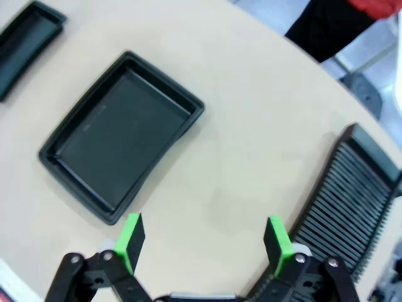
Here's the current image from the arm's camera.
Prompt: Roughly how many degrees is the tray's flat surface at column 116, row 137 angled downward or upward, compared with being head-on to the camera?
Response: 13° up

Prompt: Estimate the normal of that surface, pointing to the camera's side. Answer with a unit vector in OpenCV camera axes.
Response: [0.14, -0.16, -0.98]

